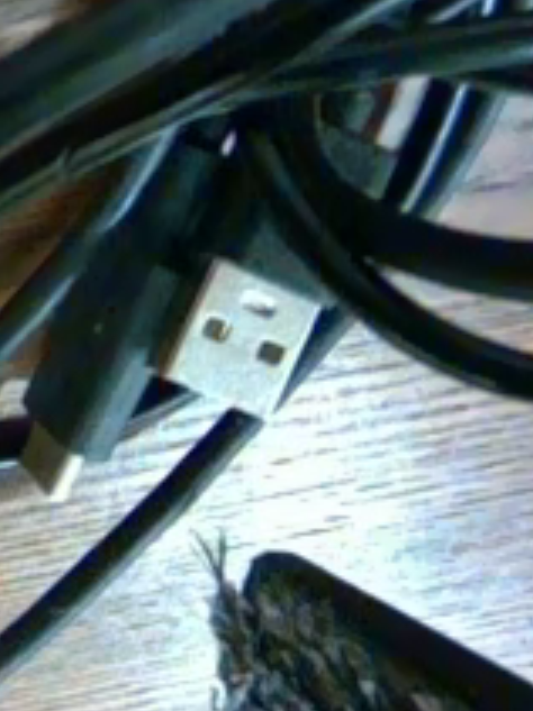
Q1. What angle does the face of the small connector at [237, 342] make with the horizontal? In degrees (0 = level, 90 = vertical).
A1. 8 degrees.

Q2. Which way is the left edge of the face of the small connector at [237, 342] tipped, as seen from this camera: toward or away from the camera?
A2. Toward the camera.

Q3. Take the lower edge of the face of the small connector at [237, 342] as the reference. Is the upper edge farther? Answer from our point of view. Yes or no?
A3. No.

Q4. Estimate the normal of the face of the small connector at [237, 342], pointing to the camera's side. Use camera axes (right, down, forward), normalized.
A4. [0.37, 0.46, -0.81]

